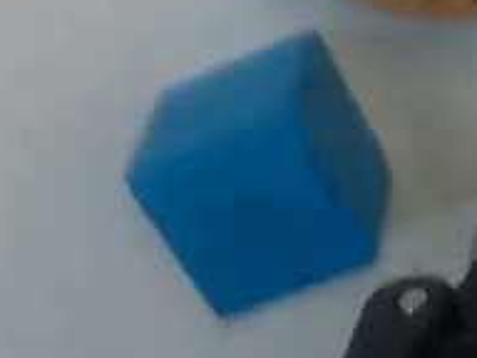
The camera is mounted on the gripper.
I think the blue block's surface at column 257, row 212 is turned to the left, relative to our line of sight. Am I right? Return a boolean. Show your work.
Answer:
Normal (right, down, forward): (-0.16, 0.49, -0.86)
Result: true
